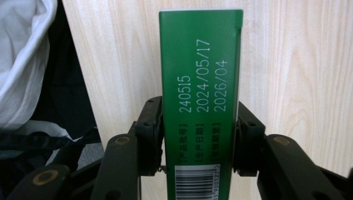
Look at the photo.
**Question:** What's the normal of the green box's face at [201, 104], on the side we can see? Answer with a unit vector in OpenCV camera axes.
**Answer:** [0.01, 0.29, -0.96]

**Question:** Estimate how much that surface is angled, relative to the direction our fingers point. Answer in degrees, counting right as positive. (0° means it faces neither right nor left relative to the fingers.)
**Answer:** 0

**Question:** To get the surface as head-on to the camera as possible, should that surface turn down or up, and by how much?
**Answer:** turn it up by 18°

